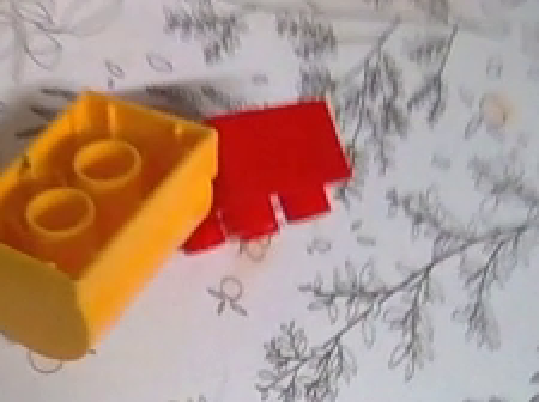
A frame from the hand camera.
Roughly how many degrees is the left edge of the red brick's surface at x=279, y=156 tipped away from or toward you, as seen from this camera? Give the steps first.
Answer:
Normal (right, down, forward): (0.61, -0.21, -0.77)
Result: toward me by 39°
